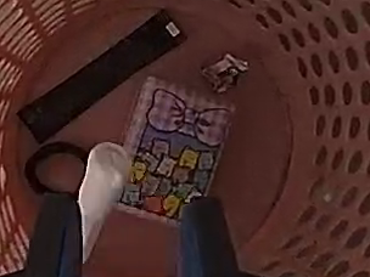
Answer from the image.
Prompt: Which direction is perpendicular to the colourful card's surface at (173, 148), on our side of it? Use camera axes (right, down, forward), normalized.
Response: [0.27, 0.09, -0.96]

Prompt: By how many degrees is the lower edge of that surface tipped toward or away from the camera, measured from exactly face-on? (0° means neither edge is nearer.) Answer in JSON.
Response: {"direction": "away", "degrees": 6}

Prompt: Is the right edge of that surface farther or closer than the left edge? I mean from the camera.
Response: farther

